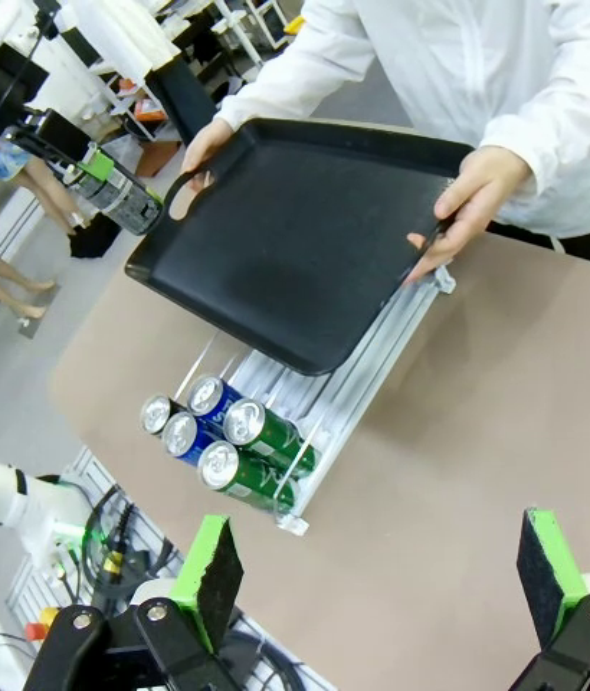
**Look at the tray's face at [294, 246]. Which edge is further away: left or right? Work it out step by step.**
Normal (right, down, forward): [-0.51, -0.44, -0.74]
Result: the left edge

